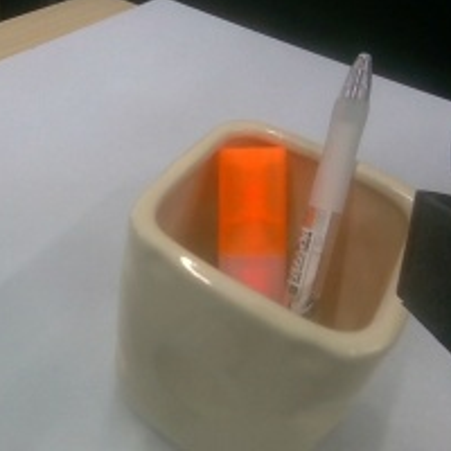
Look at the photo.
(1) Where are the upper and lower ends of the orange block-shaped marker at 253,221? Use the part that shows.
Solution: 249,143 and 256,301
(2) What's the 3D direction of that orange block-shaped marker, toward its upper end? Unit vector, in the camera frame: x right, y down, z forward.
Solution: [-0.04, -0.99, -0.14]
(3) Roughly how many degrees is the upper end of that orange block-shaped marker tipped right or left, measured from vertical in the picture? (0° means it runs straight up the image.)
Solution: 3° left
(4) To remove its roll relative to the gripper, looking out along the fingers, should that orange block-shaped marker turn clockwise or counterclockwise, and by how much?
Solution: turn it 4° clockwise
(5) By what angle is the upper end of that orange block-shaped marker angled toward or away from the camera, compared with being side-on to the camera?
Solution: 8° toward
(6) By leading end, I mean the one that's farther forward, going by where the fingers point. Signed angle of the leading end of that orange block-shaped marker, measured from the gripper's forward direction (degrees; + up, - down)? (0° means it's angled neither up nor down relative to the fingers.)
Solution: 74
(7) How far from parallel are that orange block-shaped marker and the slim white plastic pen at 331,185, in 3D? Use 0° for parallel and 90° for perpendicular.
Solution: 17°
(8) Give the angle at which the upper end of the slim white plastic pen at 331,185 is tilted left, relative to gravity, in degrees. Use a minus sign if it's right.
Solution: 11
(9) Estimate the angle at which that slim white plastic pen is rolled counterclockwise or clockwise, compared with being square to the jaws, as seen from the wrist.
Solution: 13° clockwise
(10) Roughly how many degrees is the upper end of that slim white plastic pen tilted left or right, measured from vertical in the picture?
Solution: 16° right
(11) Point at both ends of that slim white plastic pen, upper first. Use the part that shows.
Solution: 367,53 and 295,312
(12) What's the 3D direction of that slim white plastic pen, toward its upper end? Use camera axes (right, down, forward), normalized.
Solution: [0.25, -0.95, -0.16]
